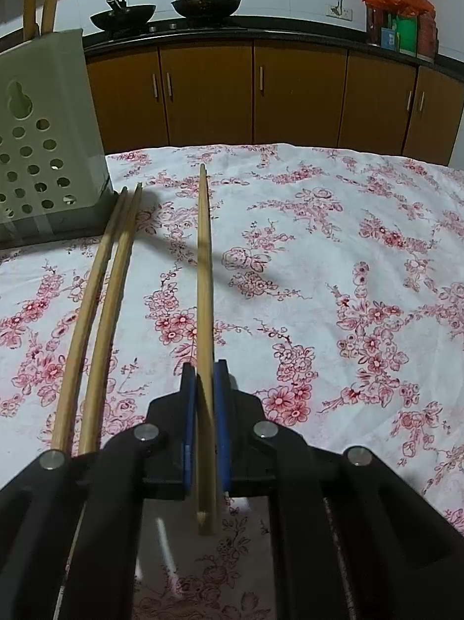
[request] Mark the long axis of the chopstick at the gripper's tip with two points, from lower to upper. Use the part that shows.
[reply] (x=207, y=534) and (x=203, y=164)
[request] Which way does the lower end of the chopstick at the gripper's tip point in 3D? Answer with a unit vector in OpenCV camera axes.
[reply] [0.06, 0.78, -0.62]
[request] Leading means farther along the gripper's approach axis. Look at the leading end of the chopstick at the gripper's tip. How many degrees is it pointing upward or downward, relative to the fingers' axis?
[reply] 34° up.
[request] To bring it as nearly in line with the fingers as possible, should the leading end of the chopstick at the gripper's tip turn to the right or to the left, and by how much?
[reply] 0°.
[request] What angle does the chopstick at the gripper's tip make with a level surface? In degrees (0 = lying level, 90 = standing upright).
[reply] 0°.
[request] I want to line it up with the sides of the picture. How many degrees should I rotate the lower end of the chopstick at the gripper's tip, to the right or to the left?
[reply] Turn it 1° left.
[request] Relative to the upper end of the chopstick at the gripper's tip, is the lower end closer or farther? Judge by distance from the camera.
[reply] Closer.
